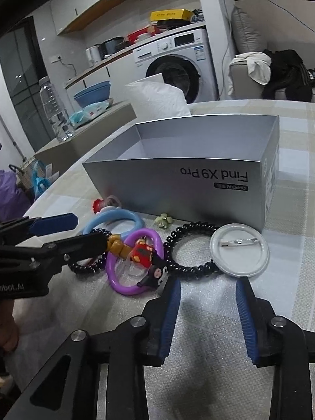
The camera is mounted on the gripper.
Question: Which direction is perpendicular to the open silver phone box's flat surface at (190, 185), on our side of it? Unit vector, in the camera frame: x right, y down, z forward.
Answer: [-0.53, 0.67, -0.52]

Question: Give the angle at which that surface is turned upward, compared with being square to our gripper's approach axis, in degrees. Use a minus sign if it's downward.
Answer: -37

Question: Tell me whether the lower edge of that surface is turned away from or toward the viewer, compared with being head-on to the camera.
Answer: away

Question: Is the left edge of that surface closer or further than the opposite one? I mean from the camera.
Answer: further

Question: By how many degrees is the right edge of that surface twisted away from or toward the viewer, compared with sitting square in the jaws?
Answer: toward by 23 degrees

